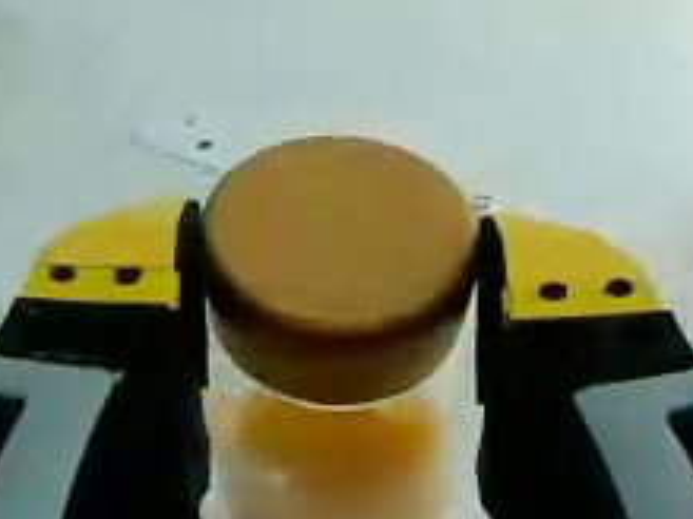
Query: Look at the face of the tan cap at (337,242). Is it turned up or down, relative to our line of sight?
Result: up
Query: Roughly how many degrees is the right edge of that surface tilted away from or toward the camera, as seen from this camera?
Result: 1 degree away from the camera
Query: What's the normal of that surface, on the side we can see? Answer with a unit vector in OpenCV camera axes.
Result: [0.03, -0.57, -0.82]
